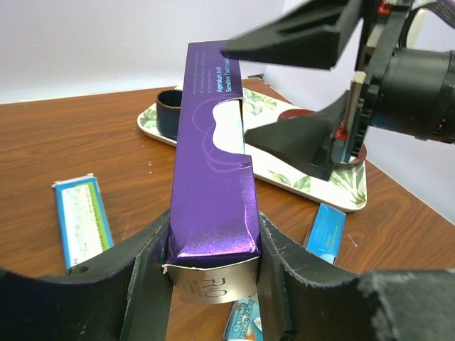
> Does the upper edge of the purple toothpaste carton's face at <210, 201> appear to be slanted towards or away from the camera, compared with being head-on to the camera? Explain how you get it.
Normal (right, down, forward): x=-0.04, y=-0.66, z=-0.75
Result: Away from the camera.
